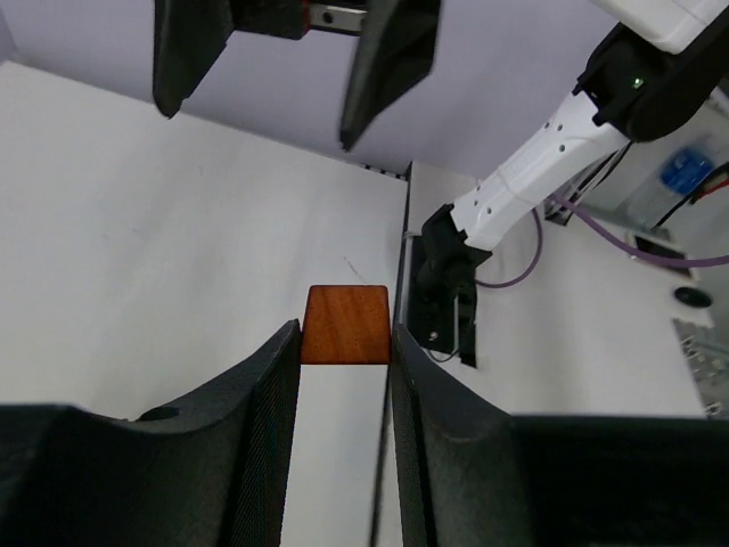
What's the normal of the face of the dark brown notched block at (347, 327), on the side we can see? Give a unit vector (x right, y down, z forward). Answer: [0.03, -0.83, -0.55]
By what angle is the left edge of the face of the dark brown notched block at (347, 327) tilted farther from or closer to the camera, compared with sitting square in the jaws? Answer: closer to the camera by 1 deg
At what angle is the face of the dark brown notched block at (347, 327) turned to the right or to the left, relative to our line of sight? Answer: 0 deg
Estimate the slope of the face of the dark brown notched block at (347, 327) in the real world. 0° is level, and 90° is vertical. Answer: 24 deg
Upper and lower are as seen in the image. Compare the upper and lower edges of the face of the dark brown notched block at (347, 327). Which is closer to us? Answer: the lower edge
